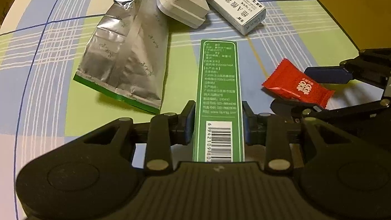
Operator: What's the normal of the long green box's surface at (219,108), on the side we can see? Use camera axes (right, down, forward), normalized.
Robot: x=-0.07, y=-0.43, z=-0.90
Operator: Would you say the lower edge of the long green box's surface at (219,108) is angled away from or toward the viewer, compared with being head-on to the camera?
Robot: Toward the viewer
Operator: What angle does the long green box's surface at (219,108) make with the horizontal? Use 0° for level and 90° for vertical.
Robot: 6°
